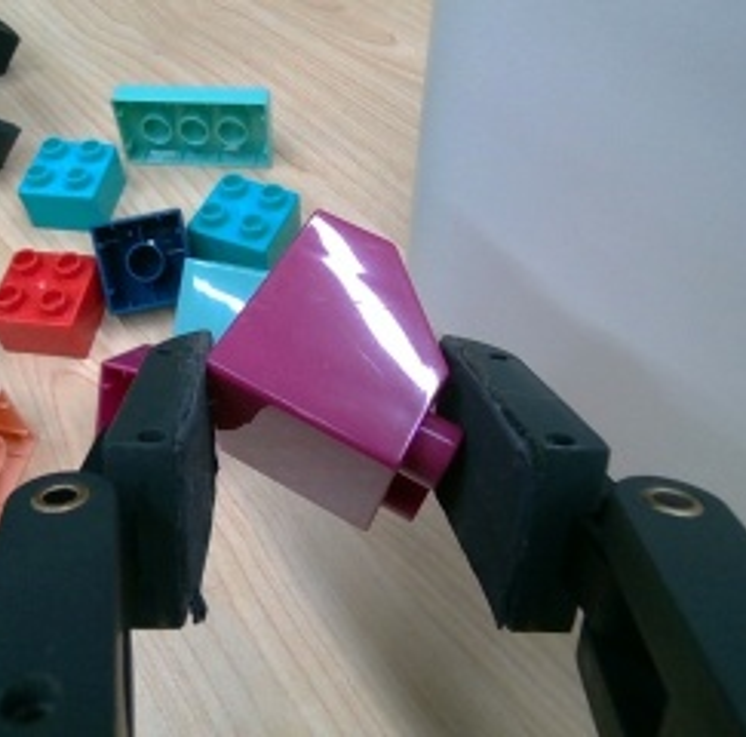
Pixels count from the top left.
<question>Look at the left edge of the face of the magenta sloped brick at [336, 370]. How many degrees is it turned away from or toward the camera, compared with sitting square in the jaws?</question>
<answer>Toward the camera by 4°.</answer>
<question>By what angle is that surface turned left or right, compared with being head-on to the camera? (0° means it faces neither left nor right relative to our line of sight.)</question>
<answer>Right by 11°.</answer>
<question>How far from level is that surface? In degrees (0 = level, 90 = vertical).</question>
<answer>8°.</answer>
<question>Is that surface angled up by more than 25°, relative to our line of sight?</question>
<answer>Yes.</answer>
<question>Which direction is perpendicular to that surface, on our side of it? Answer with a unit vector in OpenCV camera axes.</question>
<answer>(0.20, -0.56, -0.81)</answer>
